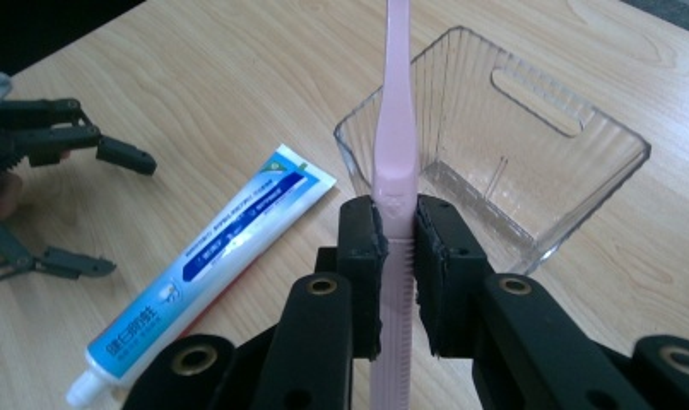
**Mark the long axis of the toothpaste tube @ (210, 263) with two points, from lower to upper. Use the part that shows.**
(73, 406) and (311, 157)

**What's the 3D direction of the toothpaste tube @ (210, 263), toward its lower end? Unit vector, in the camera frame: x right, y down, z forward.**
(-0.59, 0.71, -0.38)

